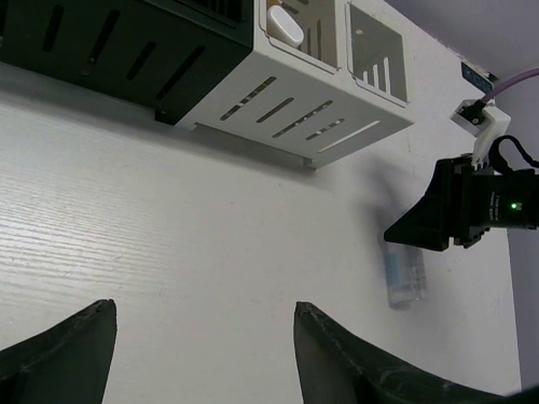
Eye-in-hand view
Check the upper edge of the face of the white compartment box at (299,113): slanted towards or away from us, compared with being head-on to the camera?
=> Towards us
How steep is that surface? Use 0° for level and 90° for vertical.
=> 89 degrees
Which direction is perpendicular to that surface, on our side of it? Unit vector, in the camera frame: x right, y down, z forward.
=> (0.03, 0.95, -0.33)
